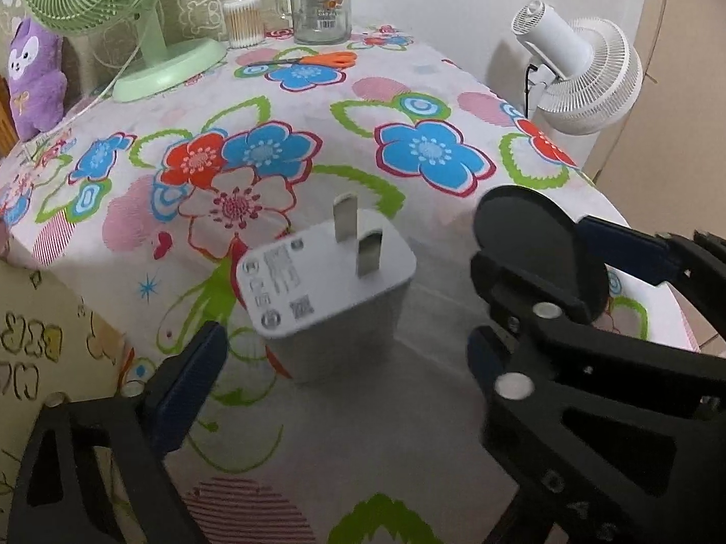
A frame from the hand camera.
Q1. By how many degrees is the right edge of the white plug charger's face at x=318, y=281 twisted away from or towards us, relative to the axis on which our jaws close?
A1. Towards by 2 degrees

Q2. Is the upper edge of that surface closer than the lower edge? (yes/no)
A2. No

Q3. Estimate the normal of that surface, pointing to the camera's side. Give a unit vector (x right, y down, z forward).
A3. [0.03, -0.50, -0.87]

